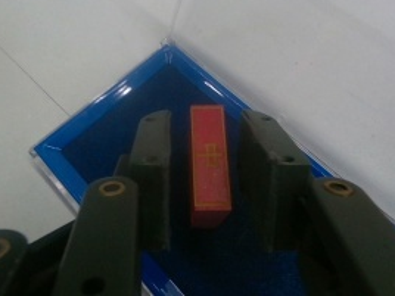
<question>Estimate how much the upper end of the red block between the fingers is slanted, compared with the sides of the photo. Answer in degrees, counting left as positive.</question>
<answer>3</answer>
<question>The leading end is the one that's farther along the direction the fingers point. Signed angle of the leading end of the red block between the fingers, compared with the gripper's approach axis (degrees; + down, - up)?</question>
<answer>-51</answer>
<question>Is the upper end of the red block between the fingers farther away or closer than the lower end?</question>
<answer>Farther away</answer>
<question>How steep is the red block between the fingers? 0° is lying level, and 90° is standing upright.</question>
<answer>4°</answer>
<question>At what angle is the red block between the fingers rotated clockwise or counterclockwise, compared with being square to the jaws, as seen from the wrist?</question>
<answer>Counterclockwise by 1°</answer>
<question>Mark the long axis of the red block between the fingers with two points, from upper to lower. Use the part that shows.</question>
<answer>(207,104) and (213,228)</answer>
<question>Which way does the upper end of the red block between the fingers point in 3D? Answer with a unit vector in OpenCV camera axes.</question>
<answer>x=-0.03, y=-0.96, z=0.29</answer>
